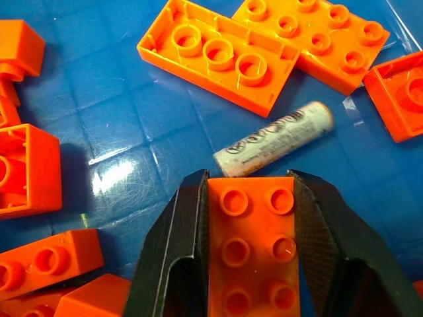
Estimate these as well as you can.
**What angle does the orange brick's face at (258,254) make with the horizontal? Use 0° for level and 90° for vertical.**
1 degree.

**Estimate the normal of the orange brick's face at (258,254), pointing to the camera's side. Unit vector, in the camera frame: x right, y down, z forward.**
(-0.02, -0.20, -0.98)

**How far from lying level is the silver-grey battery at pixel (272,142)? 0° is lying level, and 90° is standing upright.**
2 degrees.

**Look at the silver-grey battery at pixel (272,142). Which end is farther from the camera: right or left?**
Right.

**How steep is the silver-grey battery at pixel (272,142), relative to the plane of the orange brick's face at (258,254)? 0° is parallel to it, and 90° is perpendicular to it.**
1 degree.

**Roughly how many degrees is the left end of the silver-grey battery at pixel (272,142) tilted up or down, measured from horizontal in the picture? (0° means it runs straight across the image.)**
29 degrees down.

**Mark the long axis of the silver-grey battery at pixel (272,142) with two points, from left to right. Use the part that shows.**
(221,171) and (329,110)

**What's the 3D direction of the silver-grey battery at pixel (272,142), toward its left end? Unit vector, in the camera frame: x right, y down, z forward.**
(-0.87, 0.49, -0.07)

